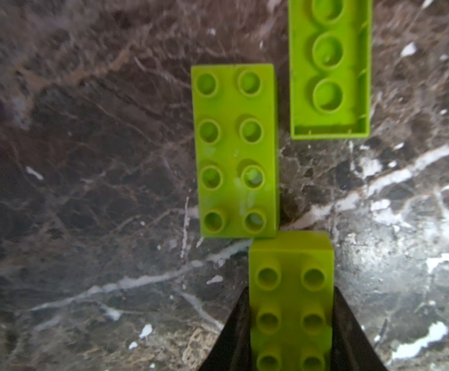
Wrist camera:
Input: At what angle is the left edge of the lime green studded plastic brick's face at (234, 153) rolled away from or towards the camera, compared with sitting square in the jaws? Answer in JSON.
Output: {"direction": "away", "degrees": 1}
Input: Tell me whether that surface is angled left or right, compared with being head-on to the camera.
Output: left
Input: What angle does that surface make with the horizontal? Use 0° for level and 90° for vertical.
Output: 2°
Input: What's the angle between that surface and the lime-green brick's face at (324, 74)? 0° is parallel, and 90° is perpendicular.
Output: 2°
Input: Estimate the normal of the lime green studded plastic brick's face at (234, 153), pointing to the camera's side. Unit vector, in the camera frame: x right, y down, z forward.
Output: [-0.31, 0.13, -0.94]
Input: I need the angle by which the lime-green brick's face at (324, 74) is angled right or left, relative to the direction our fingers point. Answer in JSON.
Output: {"direction": "left", "degrees": 4}
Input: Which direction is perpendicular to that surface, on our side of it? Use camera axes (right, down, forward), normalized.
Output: [-0.34, 0.16, -0.93]
